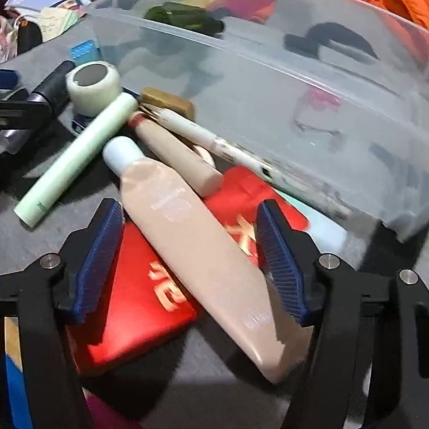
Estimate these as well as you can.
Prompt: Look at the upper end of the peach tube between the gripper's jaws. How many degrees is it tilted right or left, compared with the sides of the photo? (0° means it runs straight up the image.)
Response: 38° left

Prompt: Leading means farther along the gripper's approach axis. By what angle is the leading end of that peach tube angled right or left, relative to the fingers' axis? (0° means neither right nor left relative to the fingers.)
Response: 35° left

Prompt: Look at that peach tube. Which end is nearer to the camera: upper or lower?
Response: Lower

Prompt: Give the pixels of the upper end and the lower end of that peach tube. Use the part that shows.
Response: (134, 161) and (297, 368)

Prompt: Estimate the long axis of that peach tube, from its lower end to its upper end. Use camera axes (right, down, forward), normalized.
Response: (-0.59, -0.69, 0.42)

